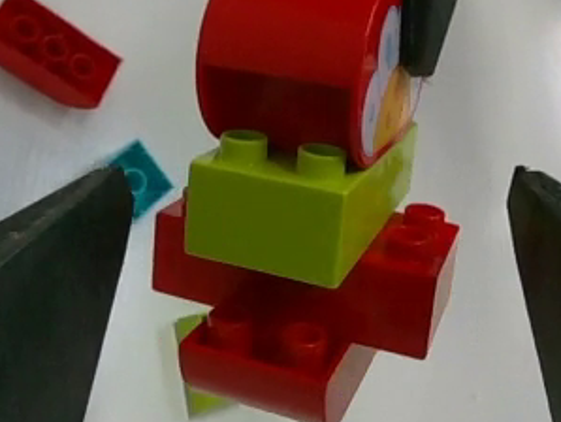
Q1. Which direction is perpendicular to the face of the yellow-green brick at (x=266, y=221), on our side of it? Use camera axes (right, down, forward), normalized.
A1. x=-0.35, y=0.34, z=-0.87

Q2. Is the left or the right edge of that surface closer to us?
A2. The right edge

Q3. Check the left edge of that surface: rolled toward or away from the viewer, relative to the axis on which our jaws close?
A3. Away from the viewer

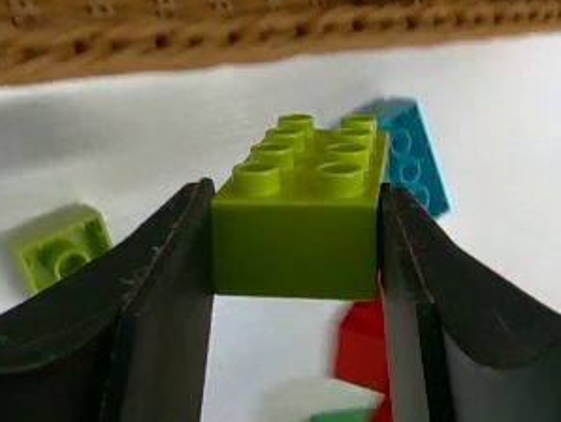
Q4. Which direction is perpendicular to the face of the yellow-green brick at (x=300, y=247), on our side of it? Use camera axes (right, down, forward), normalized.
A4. x=-0.16, y=0.29, z=-0.94

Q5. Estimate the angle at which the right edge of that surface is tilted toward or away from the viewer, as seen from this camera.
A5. Toward the viewer by 8 degrees

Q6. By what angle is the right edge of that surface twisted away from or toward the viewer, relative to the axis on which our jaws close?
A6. Toward the viewer by 5 degrees

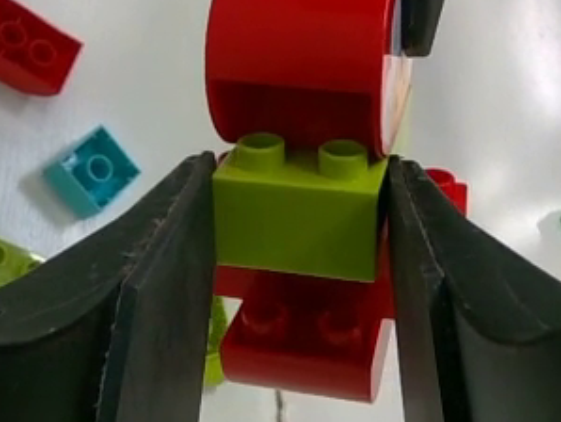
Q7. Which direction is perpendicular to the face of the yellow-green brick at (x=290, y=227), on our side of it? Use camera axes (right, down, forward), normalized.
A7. x=-0.19, y=0.59, z=-0.78

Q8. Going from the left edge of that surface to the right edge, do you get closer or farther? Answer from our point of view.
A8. Closer

